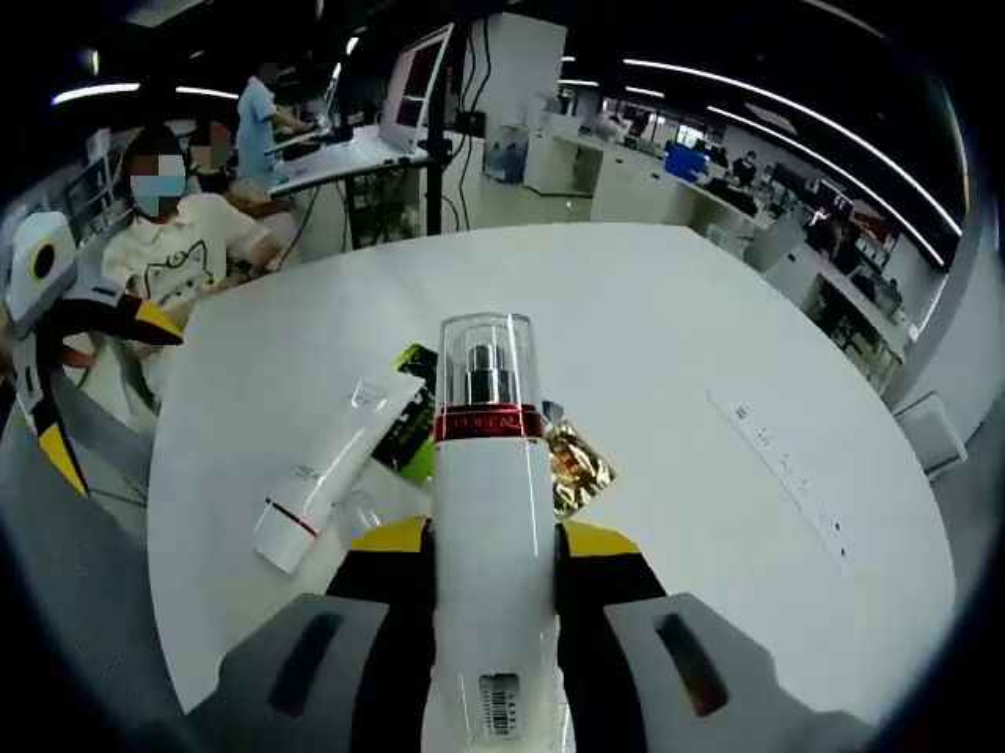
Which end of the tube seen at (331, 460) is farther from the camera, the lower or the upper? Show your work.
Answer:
Ends: upper (402, 364); lower (267, 559)
Axis, lower to upper (right, down, forward): [0.26, -0.61, 0.75]
Result: upper
